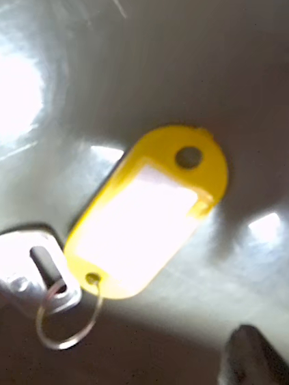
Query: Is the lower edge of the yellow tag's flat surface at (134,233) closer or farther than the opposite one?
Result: Farther
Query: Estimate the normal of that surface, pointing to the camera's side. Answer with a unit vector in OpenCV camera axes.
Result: (-0.08, 0.54, -0.84)
